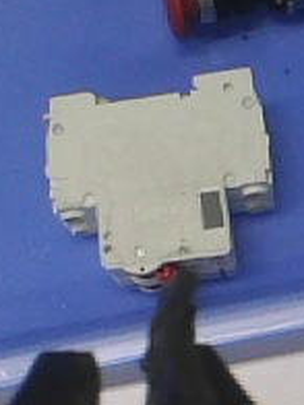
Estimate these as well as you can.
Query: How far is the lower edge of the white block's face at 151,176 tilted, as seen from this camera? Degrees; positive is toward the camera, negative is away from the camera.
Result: 18
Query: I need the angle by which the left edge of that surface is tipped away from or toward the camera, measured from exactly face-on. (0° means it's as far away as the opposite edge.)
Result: away by 7°
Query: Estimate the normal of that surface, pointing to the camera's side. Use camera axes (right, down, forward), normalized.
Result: x=-0.11, y=-0.28, z=-0.95
